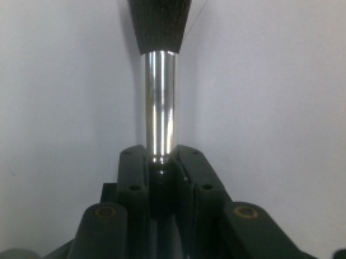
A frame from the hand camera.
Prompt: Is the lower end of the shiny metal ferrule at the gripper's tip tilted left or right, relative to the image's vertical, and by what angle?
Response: 0 deg

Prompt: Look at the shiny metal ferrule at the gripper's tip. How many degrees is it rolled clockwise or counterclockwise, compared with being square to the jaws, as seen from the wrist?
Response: 1 deg counterclockwise

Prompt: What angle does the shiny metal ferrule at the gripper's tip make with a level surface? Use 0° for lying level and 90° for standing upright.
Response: 10 deg

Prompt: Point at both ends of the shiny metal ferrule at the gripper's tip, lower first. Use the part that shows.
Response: (160, 163) and (160, 51)

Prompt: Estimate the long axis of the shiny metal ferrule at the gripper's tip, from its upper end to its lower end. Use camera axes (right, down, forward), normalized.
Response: (-0.01, 1.00, 0.07)

